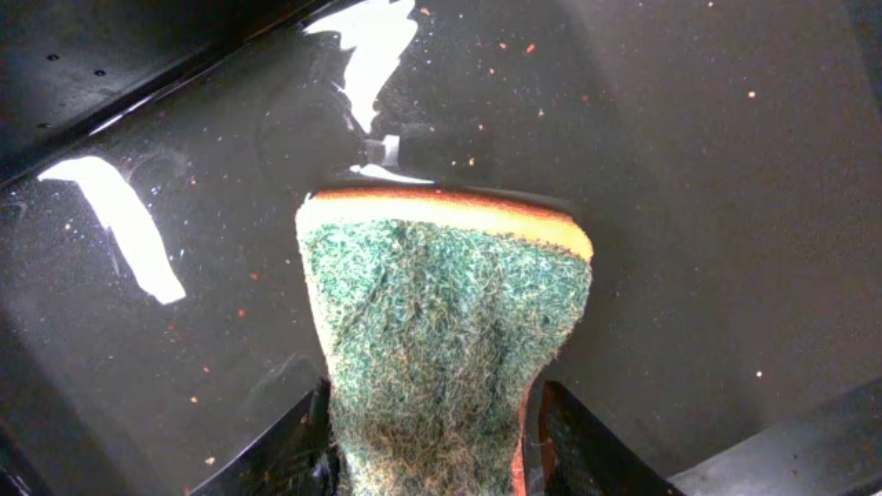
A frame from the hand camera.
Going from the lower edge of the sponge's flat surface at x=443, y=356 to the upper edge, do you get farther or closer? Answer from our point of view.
Closer.
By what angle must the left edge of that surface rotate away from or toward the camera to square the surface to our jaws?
Turn it 3 deg away from the camera.
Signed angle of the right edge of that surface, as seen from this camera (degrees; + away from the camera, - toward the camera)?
4
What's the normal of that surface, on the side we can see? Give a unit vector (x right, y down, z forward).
x=0.06, y=0.19, z=-0.98
